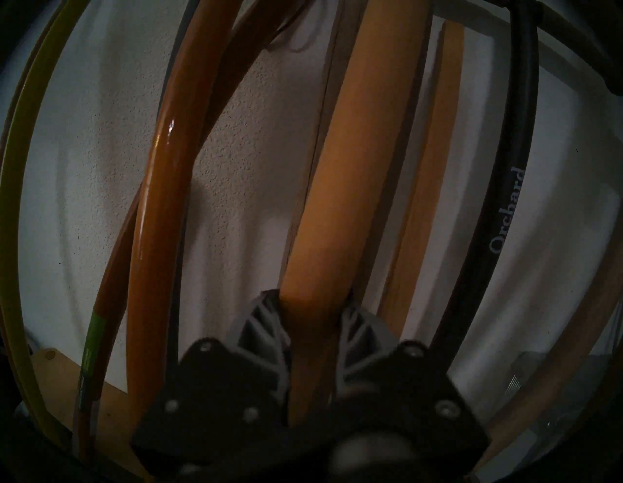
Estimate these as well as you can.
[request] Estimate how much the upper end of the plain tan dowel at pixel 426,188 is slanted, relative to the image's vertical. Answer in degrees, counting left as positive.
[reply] -12
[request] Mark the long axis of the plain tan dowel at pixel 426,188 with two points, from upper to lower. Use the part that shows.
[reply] 453,21 and 384,332
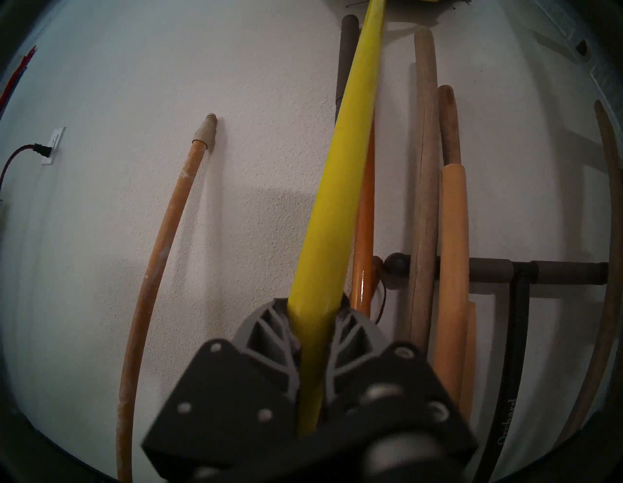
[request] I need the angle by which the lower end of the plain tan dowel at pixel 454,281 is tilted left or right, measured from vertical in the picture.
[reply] Left by 2 degrees.
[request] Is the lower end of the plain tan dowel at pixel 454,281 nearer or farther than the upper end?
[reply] Nearer.
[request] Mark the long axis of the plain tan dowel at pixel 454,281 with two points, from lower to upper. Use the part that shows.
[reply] 444,403 and 451,163
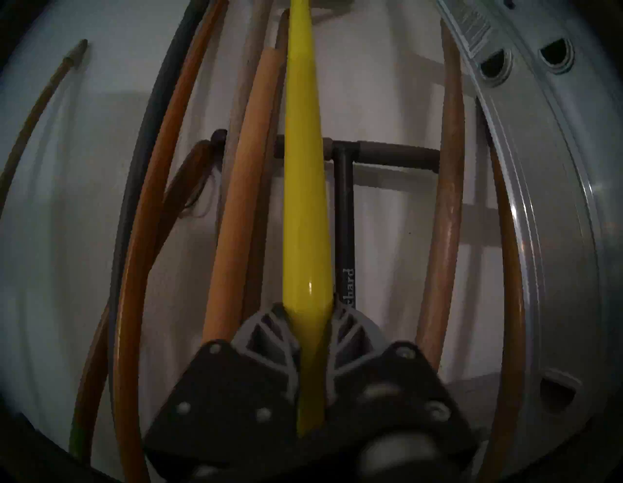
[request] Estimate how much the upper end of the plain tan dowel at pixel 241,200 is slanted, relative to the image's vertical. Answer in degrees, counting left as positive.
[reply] -11
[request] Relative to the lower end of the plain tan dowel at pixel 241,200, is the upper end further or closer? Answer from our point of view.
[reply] Further.
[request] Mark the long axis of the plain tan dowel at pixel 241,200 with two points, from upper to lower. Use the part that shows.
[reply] 274,48 and 217,344
